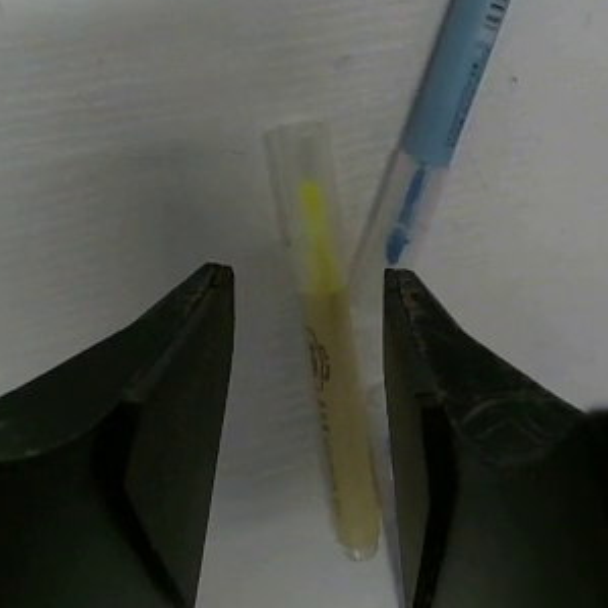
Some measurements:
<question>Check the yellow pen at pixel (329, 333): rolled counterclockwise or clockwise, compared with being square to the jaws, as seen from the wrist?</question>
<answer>CCW</answer>
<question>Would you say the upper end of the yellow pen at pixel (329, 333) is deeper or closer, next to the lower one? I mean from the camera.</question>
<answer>closer</answer>
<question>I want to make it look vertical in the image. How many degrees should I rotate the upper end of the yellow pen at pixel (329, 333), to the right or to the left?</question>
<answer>turn it right by 9 deg</answer>
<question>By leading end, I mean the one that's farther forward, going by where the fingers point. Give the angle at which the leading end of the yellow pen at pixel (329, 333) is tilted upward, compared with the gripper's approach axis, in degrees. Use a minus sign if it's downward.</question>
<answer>57</answer>
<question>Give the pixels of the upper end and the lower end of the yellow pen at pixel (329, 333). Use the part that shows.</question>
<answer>(295, 123) and (365, 560)</answer>
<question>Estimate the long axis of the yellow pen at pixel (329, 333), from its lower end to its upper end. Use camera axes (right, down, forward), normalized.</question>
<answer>x=-0.15, y=-0.89, z=-0.42</answer>
